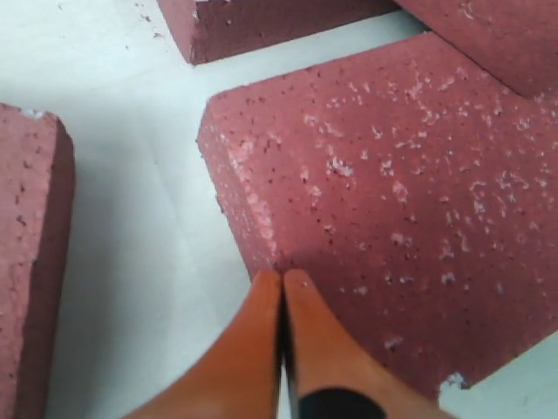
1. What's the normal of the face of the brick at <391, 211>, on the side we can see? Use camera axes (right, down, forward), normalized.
[0.25, -0.20, -0.95]
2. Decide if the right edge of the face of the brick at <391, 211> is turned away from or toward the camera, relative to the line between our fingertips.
Away
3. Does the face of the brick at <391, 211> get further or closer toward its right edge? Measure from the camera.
Further
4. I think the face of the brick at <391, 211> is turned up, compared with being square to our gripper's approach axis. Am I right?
Yes
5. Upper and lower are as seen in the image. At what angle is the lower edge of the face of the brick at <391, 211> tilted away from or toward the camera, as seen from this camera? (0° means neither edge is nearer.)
Toward by 13 deg
